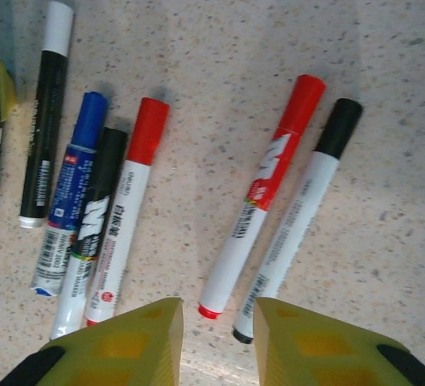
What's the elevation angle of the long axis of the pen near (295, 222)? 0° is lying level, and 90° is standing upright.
0 degrees.

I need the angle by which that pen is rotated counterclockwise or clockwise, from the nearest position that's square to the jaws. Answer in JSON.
{"direction": "CW", "degrees": 27}

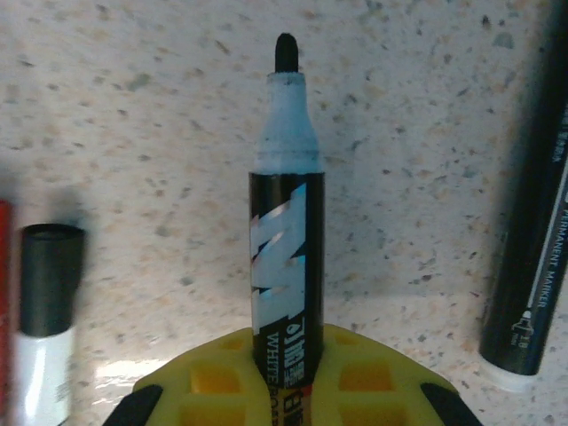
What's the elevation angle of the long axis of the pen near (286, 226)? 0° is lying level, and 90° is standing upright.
5 degrees.

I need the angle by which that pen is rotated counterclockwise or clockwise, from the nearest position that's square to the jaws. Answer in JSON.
{"direction": "CW", "degrees": 1}

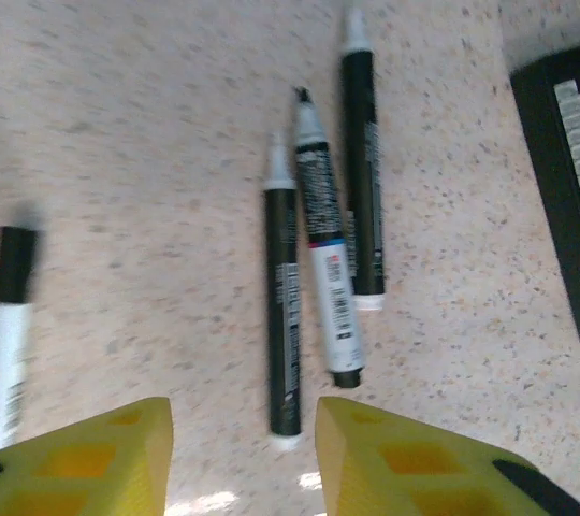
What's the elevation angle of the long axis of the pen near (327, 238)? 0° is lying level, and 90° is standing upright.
1 degree.

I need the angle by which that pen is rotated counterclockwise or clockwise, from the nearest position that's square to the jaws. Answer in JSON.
{"direction": "CCW", "degrees": 10}

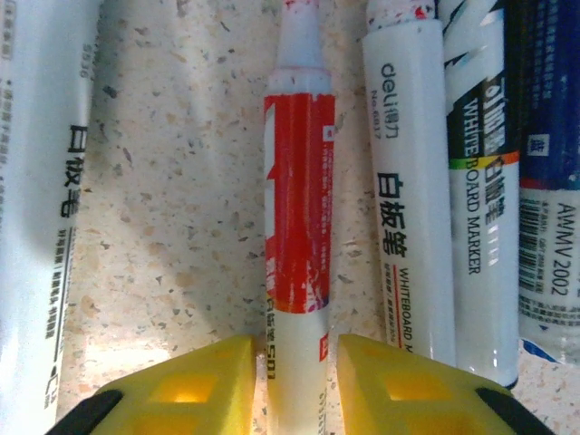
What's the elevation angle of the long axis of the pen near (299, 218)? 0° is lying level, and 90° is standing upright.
1 degree.

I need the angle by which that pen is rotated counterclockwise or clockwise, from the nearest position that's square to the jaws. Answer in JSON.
{"direction": "none", "degrees": 0}

